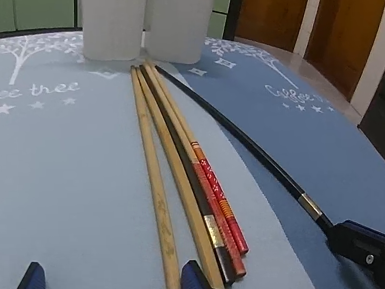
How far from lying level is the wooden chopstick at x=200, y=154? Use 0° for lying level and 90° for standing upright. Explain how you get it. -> Ends: upper x=147, y=60; lower x=244, y=253
Axis, lower to upper (right, down, forward): x=-0.33, y=-0.64, z=0.69
Up: x=0.24, y=-0.77, z=-0.59
Result: 0 deg
